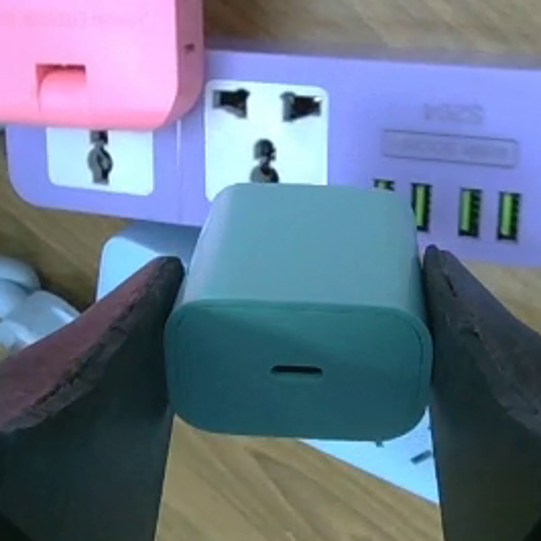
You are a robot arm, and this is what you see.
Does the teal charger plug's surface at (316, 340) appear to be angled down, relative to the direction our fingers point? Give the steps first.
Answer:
Normal (right, down, forward): [-0.09, 0.46, -0.88]
Fingers: [0.04, -0.84, 0.54]
Result: no
